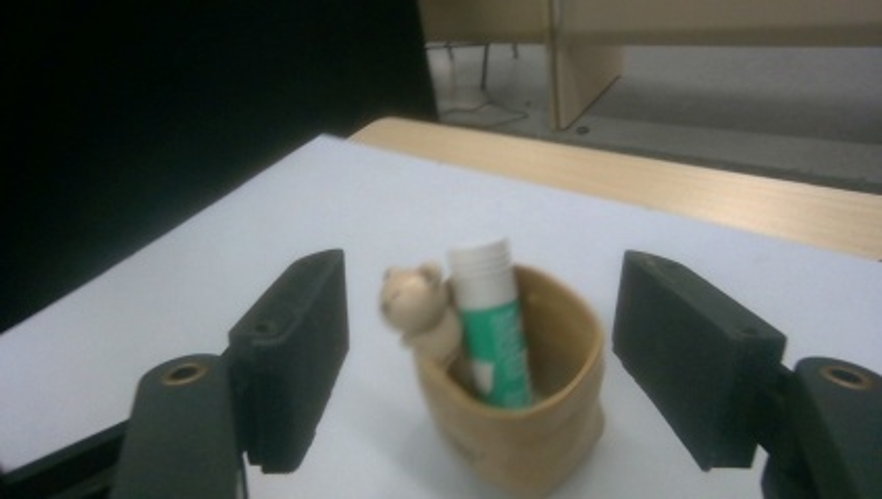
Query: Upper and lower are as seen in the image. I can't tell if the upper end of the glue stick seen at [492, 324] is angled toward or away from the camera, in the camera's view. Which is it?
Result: Toward.
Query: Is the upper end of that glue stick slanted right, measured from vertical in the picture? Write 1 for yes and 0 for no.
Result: 0
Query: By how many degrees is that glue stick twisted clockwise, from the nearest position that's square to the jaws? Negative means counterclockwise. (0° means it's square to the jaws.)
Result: -13
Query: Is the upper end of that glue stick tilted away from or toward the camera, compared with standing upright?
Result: Away.
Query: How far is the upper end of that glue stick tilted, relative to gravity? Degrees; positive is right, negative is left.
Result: -1
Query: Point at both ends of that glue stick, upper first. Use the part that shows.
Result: [474, 244] and [510, 409]
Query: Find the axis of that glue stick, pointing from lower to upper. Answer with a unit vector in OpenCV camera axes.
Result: [-0.22, -0.97, -0.09]
